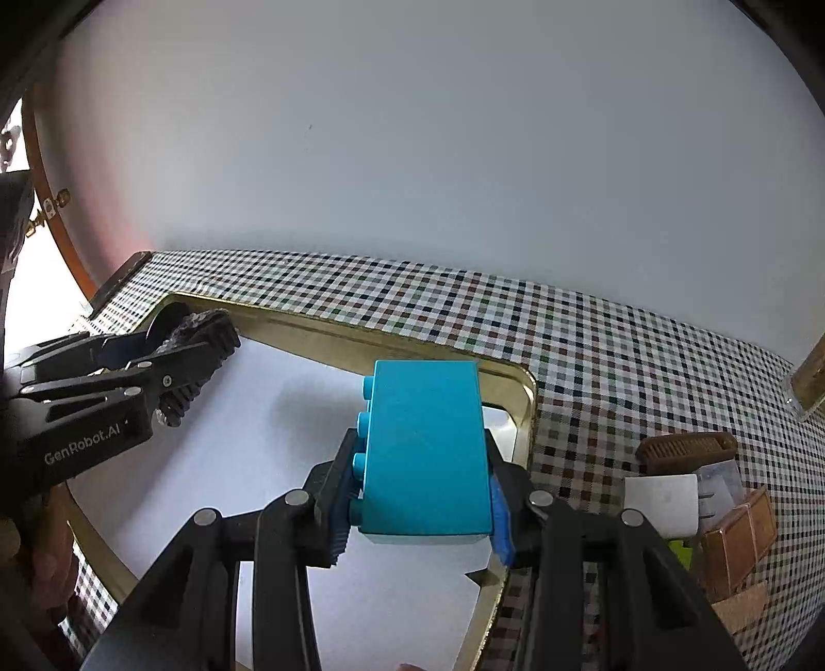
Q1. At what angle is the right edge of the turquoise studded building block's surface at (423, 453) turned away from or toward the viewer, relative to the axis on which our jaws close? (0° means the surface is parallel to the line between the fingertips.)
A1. 1° toward

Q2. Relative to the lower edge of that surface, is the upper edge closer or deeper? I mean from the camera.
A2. deeper

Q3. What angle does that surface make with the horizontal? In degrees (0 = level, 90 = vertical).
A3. 1°

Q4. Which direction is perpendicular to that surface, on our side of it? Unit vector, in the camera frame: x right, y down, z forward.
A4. x=-0.02, y=-0.69, z=-0.72

